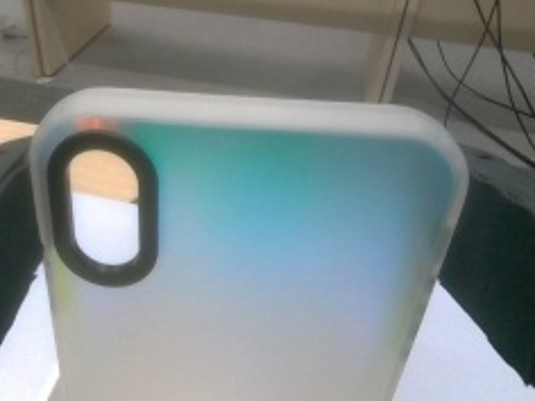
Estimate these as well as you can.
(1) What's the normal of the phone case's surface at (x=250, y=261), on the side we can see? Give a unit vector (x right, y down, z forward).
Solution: (0.08, 0.57, -0.82)
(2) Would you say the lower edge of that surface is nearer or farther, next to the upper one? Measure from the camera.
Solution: farther
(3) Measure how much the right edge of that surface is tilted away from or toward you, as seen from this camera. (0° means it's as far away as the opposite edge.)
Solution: away by 3 deg
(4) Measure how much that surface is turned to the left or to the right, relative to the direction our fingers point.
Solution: left by 4 deg
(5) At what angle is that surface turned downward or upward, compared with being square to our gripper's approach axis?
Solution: down by 9 deg
